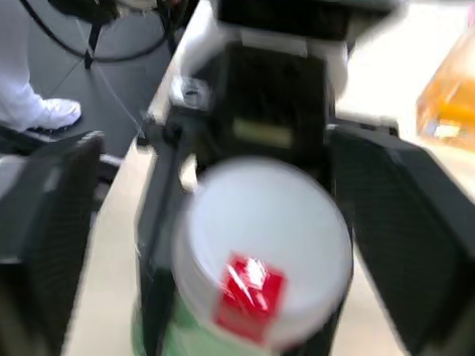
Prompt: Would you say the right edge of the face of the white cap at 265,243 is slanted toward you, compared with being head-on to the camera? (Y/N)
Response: N

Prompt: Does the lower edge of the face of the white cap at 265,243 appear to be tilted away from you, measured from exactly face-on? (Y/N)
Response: N

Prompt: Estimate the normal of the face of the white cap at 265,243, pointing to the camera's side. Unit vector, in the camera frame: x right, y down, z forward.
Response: [0.12, -0.56, -0.82]

